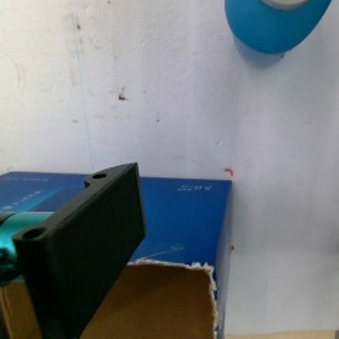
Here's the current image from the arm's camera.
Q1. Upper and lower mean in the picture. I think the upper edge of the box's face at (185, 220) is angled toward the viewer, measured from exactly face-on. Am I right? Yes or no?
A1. no

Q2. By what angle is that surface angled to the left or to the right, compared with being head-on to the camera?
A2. left by 4°

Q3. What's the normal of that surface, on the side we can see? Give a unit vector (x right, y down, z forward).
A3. [-0.03, -0.96, -0.29]

